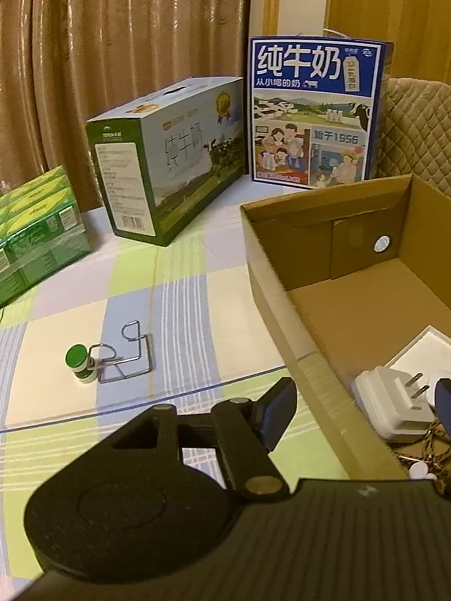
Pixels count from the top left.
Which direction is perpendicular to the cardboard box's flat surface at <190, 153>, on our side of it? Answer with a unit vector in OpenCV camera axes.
[0.87, 0.22, -0.44]

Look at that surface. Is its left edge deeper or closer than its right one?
closer

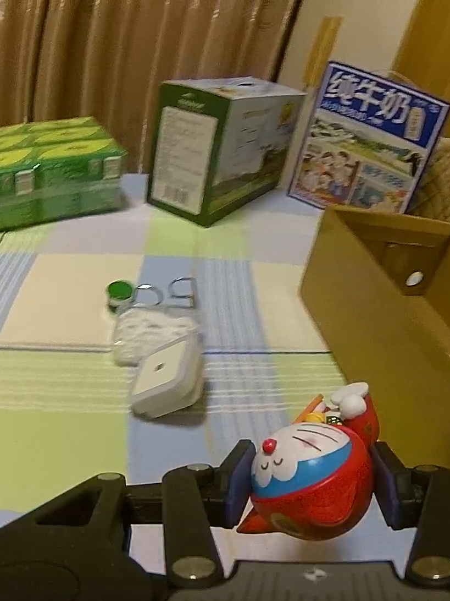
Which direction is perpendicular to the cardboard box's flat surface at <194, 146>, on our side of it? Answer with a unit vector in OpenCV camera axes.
[-0.49, 0.47, -0.74]

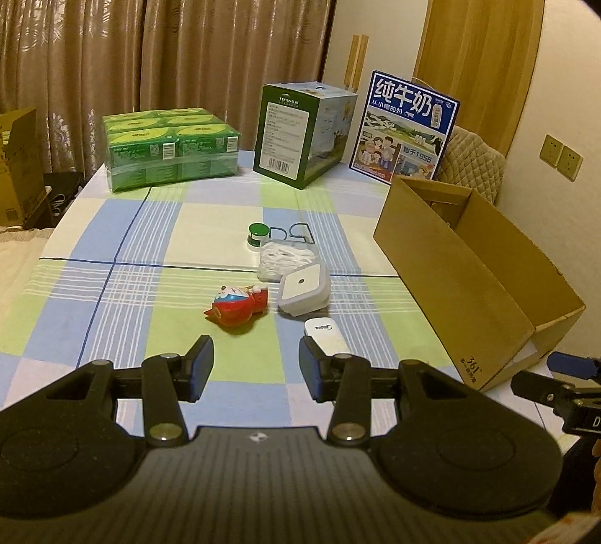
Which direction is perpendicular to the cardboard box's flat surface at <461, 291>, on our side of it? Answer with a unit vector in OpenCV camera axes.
[-0.95, 0.06, -0.31]

